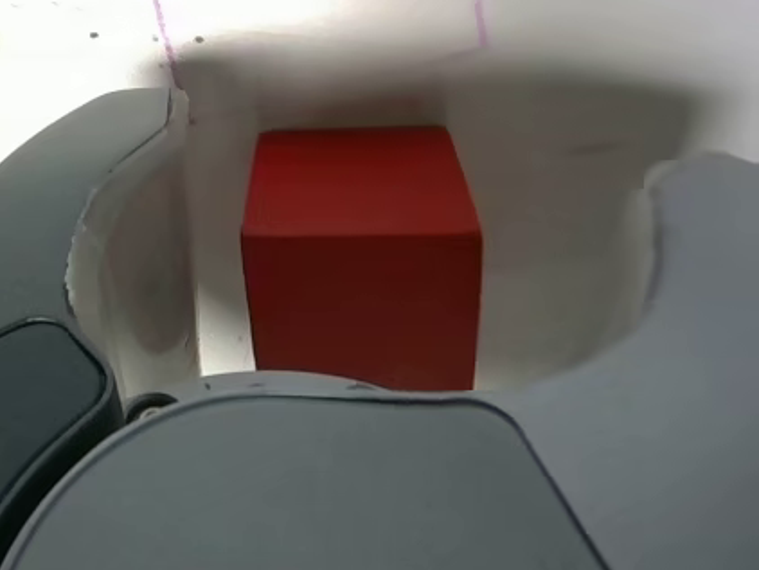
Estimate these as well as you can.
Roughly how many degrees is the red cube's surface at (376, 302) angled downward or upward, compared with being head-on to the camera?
35° downward
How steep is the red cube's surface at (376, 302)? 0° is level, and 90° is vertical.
6°
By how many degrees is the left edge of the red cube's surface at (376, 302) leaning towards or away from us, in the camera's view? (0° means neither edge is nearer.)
6° towards us
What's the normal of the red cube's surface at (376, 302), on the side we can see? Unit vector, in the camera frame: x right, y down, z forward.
[0.10, 0.56, -0.83]
